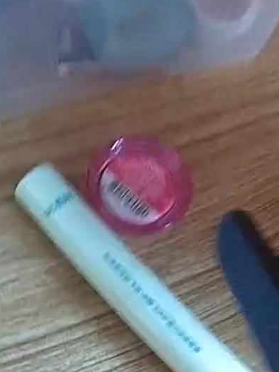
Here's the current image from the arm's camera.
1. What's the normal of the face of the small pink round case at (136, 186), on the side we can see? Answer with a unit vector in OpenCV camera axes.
(0.21, -0.44, -0.88)
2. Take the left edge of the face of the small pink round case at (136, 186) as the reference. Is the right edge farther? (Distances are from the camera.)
Yes
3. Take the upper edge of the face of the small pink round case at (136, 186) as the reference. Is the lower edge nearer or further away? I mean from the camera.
Nearer
